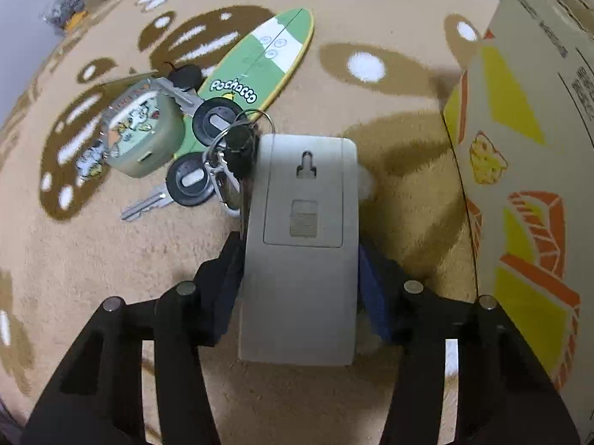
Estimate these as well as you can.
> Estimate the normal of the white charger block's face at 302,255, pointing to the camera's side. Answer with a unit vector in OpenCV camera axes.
x=0.01, y=-0.20, z=-0.98
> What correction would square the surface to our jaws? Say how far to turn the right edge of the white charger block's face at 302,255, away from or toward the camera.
0 degrees
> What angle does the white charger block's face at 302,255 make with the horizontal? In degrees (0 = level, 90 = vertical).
4 degrees
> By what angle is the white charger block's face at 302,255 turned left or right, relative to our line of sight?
2 degrees right
